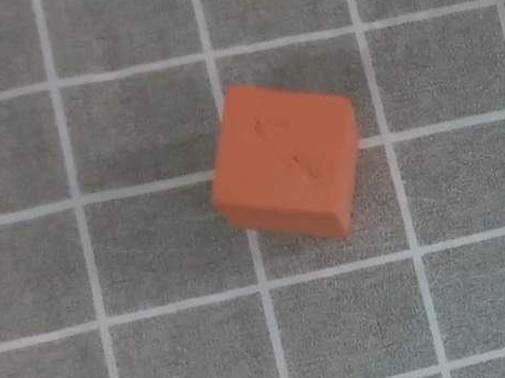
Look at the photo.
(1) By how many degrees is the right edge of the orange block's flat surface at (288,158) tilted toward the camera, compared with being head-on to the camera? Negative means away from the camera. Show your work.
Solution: Normal (right, down, forward): x=-0.10, y=-0.25, z=-0.96
Result: 4
